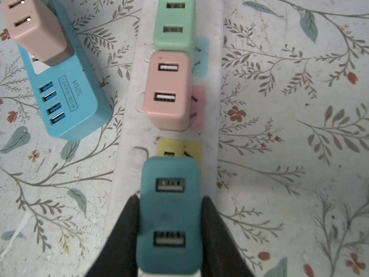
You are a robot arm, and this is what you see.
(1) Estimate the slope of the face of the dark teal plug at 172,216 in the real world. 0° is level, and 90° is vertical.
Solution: 6°
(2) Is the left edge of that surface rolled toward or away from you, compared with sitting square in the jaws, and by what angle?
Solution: 2° away from me
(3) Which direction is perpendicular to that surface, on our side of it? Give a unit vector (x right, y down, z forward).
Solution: [0.04, -0.14, -0.99]
